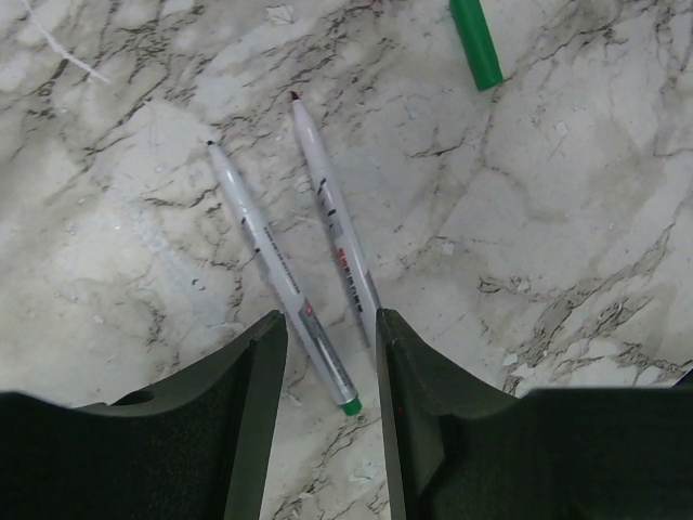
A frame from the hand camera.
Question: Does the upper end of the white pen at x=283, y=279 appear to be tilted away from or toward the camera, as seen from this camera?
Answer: Toward

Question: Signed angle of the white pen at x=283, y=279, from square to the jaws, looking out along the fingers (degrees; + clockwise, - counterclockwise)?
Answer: -29

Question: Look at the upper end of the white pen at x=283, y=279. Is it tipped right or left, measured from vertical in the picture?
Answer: Left

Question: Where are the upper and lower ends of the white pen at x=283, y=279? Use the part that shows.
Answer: x=210, y=140 and x=354, y=414

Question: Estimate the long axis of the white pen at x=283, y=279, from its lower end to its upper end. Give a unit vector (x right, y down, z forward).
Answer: x=-0.42, y=-0.88, z=-0.23

